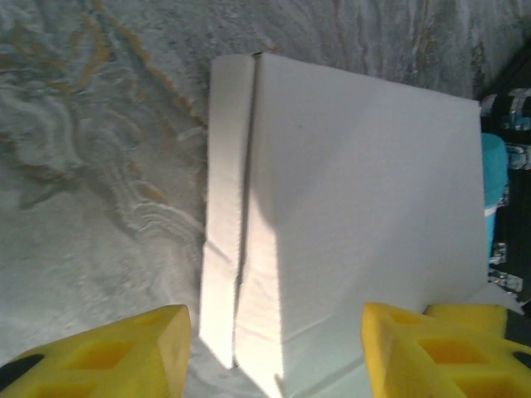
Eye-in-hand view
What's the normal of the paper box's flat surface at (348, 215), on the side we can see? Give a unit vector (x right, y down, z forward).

x=0.60, y=0.05, z=-0.80

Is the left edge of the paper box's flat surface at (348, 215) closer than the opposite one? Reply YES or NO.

YES

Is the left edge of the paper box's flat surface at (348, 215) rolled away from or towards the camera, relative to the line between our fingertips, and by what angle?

towards by 39 degrees

